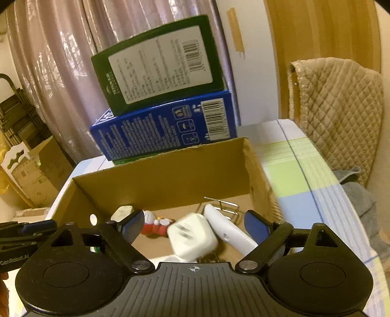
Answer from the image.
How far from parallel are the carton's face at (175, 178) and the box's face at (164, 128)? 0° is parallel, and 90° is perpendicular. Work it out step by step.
Normal (right, down, forward): [0.03, 0.61, -0.79]
Other normal: [-0.07, 0.62, -0.78]
Result: 6 degrees
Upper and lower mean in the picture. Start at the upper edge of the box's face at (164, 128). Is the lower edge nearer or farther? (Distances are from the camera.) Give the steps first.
Normal (right, down, forward): [-0.07, 0.62, -0.78]
Result: farther
